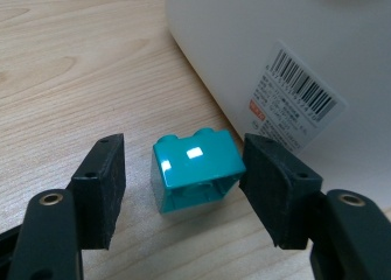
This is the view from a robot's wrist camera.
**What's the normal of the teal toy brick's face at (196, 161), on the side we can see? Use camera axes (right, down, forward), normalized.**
x=0.16, y=-0.49, z=-0.86

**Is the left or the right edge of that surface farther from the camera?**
Right.

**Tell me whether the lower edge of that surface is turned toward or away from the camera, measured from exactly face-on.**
Toward.

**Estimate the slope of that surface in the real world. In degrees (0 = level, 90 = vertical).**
3°.

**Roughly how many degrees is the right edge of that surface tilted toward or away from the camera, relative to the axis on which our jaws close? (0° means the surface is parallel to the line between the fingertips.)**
Away by 2°.

